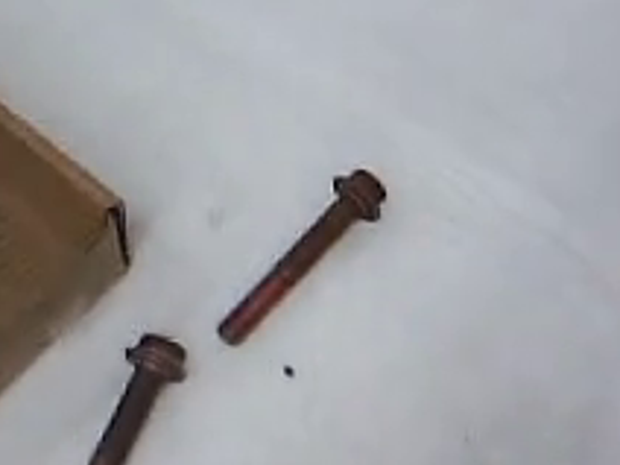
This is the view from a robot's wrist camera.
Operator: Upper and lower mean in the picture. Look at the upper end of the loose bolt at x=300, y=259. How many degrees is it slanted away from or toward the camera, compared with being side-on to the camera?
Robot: 13 degrees away
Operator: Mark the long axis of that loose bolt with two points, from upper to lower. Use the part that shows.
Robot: x=376, y=177 and x=224, y=341
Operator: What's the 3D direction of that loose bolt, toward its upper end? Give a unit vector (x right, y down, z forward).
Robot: [0.66, -0.71, 0.24]
